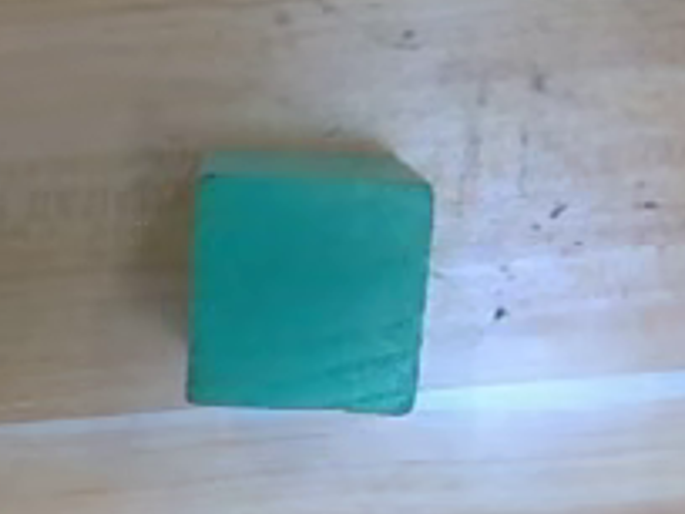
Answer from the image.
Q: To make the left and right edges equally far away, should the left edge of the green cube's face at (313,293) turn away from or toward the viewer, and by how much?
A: turn it 3° away from the viewer
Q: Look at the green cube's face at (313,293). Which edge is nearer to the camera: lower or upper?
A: the upper edge
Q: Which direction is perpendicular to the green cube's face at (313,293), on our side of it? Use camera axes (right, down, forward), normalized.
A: x=0.07, y=0.18, z=-0.98
